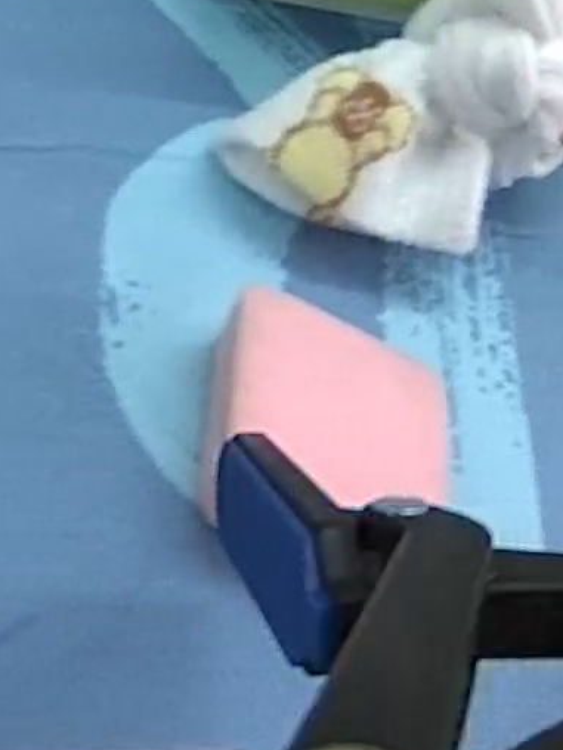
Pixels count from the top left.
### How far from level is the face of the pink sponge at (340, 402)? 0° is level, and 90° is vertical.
3°.

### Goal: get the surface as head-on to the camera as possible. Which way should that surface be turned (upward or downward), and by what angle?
Turn it 32° down.

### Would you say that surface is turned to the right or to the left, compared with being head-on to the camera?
Right.

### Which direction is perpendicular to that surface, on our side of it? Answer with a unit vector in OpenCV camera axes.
[0.32, -0.51, -0.80]

